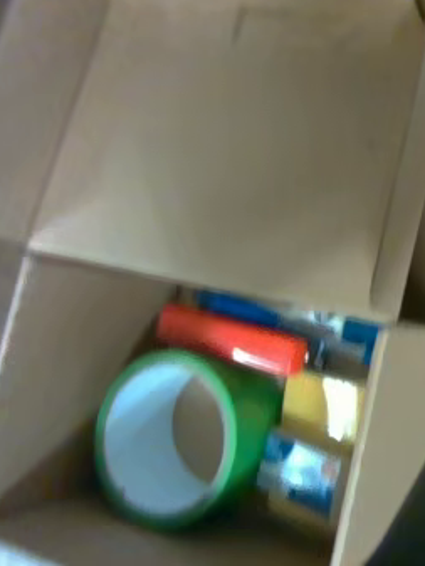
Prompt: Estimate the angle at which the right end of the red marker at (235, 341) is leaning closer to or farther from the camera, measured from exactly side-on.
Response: 39° closer

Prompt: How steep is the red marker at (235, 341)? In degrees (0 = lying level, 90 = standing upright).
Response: 4°

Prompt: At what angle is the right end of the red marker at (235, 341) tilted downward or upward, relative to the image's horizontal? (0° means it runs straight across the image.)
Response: 17° down

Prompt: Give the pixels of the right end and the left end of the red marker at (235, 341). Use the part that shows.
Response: (306, 362) and (159, 318)

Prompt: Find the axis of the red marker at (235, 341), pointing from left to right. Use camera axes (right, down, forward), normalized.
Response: (0.71, 0.21, -0.67)

